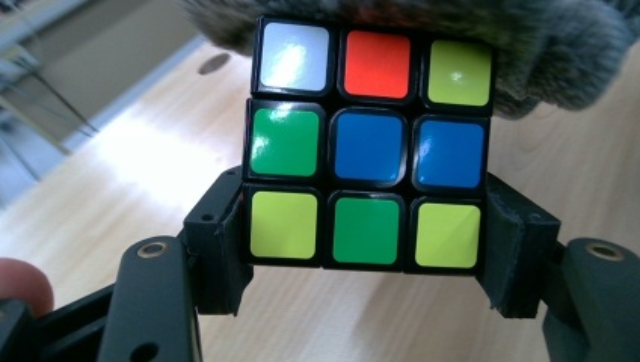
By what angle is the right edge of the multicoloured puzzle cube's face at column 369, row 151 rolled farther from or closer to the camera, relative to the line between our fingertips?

0°

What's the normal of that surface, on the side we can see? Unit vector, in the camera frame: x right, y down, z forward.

x=-0.01, y=0.09, z=-1.00

